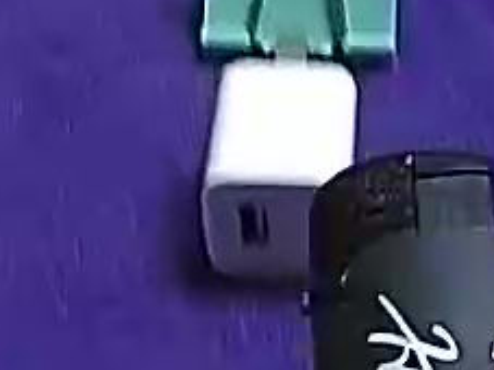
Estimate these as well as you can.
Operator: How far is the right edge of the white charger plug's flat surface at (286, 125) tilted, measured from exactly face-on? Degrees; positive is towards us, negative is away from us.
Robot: -5
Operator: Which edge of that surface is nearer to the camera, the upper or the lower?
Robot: Lower
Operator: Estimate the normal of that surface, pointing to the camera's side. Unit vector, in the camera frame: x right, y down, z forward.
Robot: [0.04, -0.58, -0.81]
